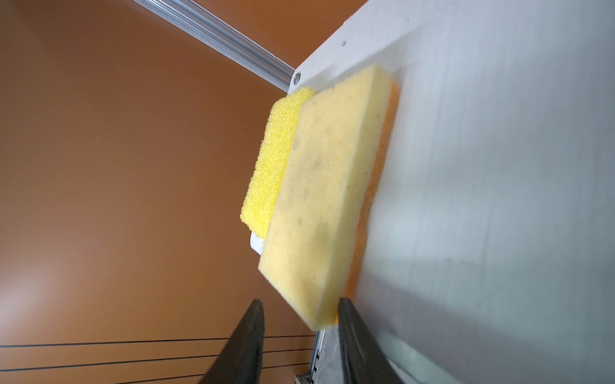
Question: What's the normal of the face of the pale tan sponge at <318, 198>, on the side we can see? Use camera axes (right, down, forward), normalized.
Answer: (-0.81, -0.24, -0.54)

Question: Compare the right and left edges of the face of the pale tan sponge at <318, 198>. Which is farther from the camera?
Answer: the left edge

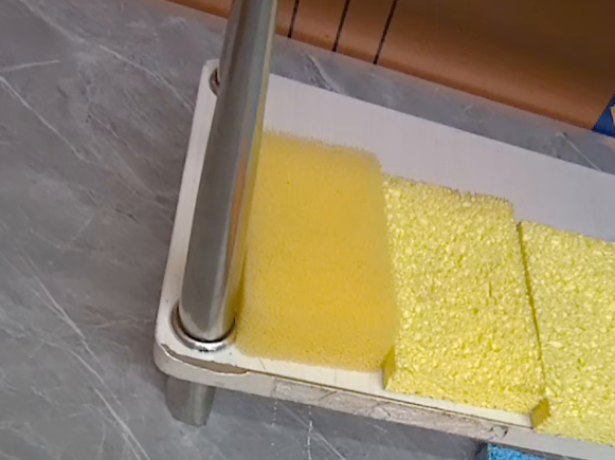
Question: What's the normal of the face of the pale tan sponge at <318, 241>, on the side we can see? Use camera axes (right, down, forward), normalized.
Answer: (0.27, -0.70, -0.66)

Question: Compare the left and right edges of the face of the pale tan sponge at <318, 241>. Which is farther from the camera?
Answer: the right edge

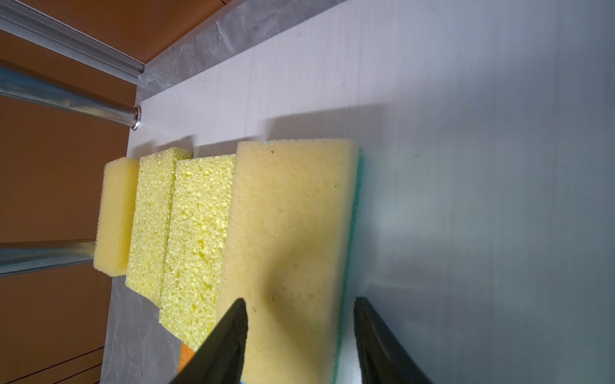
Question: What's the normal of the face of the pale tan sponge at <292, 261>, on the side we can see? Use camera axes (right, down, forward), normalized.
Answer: (-0.55, -0.07, -0.83)

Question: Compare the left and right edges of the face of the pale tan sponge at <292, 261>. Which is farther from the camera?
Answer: the left edge

